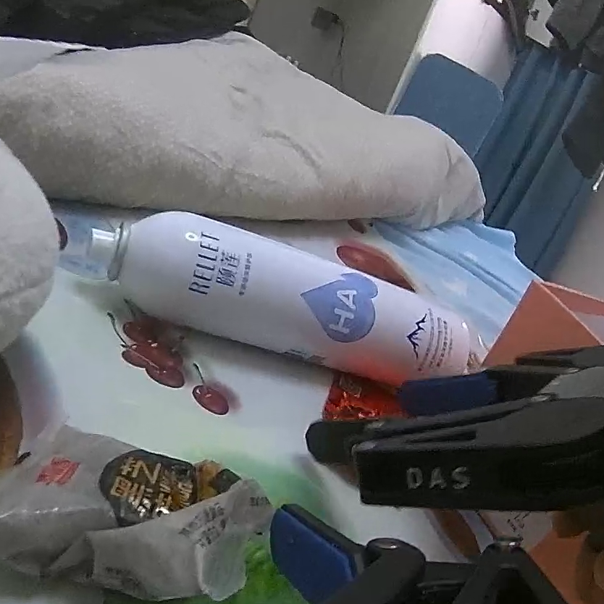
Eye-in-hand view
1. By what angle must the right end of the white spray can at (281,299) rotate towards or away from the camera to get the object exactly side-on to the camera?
Turn it towards the camera by 24 deg
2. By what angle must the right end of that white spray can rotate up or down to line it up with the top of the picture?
Turn it up by 18 deg
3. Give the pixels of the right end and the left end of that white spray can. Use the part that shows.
(467,366) and (88,243)
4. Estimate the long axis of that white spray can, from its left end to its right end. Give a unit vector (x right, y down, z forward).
[0.88, 0.28, 0.39]
